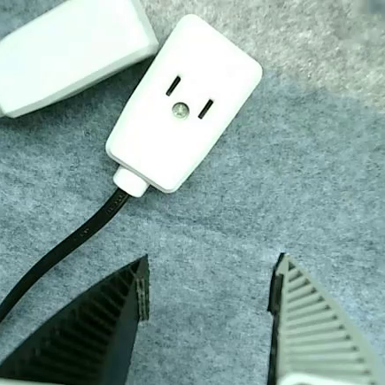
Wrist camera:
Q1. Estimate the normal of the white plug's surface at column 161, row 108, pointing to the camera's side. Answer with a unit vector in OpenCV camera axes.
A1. x=0.06, y=0.25, z=-0.97

